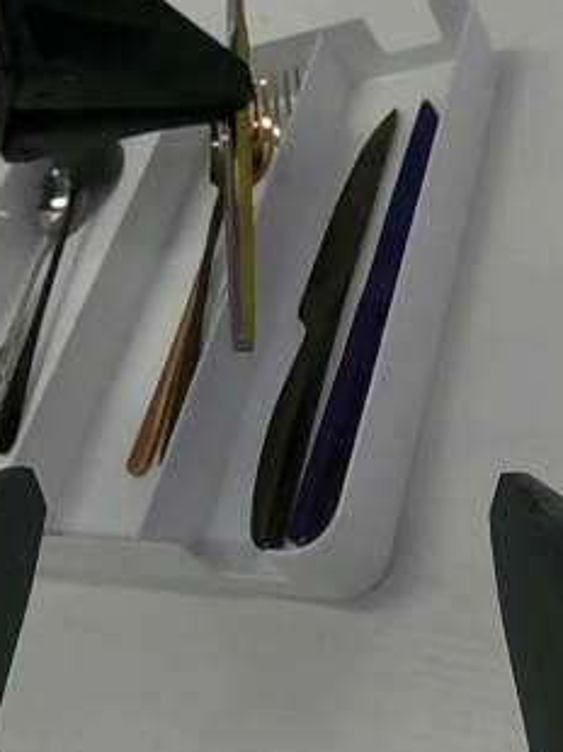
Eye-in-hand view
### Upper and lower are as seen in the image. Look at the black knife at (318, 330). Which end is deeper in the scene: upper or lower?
Upper

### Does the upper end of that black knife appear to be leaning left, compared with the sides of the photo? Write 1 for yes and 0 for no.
0

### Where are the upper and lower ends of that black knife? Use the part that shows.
(381, 108) and (256, 547)

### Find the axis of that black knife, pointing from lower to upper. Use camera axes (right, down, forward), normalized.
x=0.25, y=-0.84, z=0.48

